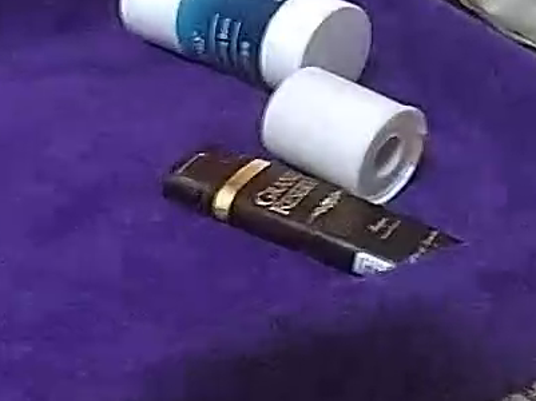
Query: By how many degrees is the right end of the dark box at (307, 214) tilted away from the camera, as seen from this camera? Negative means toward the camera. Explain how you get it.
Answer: Ends: right (444, 270); left (167, 167)
Axis, left to right (right, down, forward): x=0.89, y=0.32, z=-0.33
Result: -17
